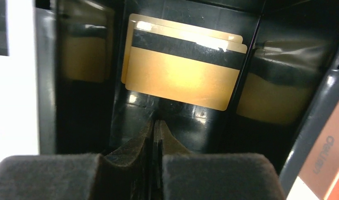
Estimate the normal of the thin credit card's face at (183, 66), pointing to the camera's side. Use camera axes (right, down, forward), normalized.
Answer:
x=-0.03, y=0.30, z=-0.95
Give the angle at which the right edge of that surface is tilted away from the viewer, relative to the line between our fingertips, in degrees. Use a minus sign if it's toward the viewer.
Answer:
-4
